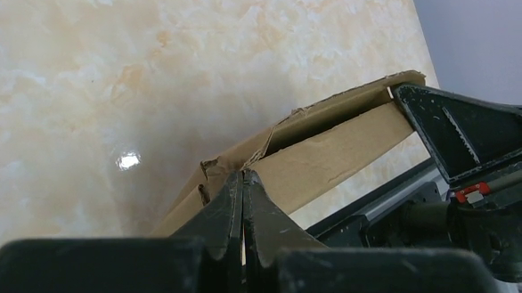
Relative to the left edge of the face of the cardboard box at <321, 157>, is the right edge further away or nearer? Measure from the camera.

Further away.

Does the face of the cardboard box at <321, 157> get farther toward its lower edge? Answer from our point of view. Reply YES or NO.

NO

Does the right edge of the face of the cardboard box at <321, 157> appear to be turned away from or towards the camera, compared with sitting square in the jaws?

Away.

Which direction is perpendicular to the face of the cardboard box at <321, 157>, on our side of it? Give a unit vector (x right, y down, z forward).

[0.59, -0.38, -0.71]

